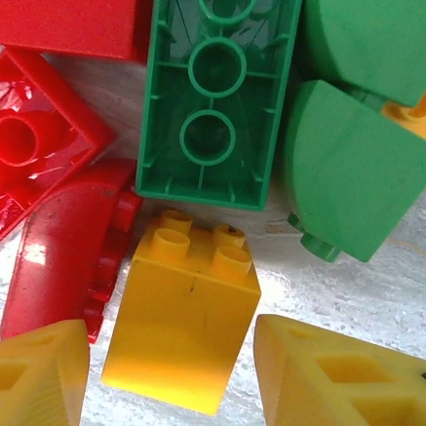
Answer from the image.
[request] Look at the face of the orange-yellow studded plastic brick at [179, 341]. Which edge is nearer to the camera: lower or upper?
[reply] upper
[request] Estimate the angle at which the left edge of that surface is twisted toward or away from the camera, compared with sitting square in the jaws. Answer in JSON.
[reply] {"direction": "away", "degrees": 4}
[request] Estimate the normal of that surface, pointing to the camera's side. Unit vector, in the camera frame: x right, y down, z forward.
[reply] (0.04, 0.28, -0.96)
